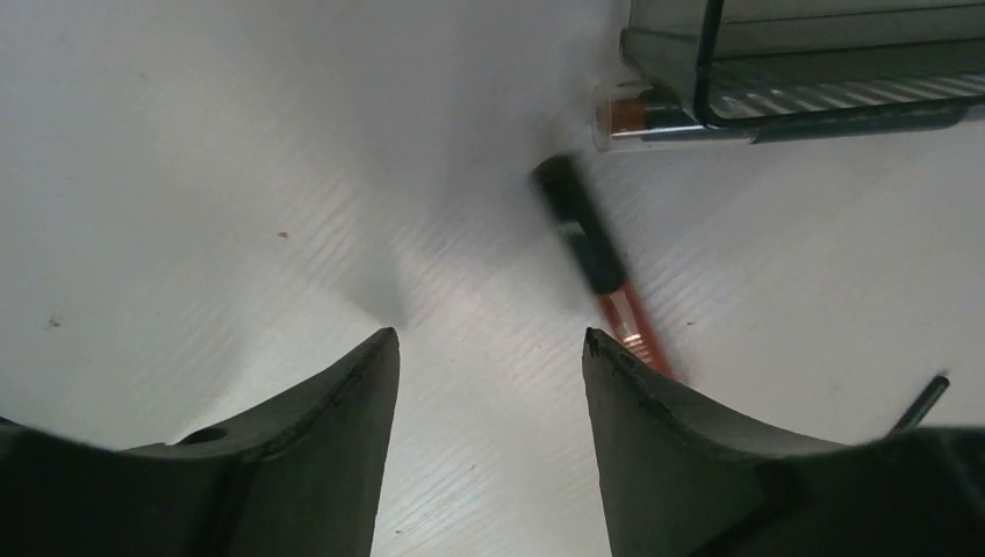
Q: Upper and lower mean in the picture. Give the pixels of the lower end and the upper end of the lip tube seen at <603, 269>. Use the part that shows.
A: <661, 382> and <547, 159>
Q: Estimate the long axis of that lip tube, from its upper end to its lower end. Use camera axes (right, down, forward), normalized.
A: x=0.49, y=0.73, z=0.48
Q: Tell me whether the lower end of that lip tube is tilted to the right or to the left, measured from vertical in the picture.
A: right
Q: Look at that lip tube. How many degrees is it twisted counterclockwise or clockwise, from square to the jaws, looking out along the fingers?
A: 30 degrees CCW
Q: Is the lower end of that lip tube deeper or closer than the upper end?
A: deeper
